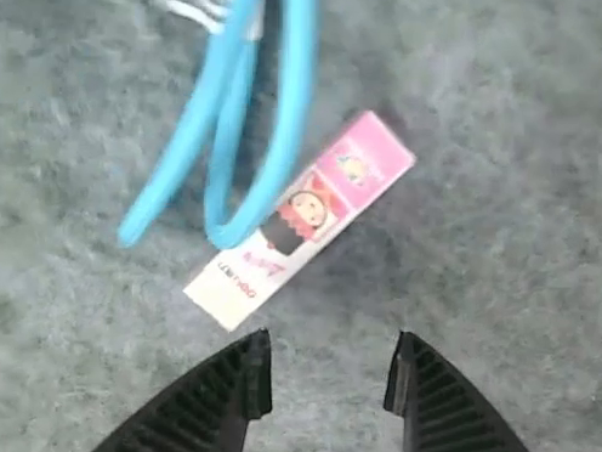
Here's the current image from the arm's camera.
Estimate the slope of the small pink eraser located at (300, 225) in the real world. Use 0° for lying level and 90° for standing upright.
1°.
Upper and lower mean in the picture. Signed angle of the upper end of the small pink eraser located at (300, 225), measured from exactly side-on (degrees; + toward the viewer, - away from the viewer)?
9
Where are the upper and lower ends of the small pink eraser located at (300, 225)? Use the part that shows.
(392, 133) and (209, 317)
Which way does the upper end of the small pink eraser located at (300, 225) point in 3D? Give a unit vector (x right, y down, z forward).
[0.70, -0.70, -0.16]
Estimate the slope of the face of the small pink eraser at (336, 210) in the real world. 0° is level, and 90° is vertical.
4°.
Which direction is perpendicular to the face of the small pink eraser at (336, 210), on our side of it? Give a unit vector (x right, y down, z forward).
[-0.06, 0.14, -0.99]
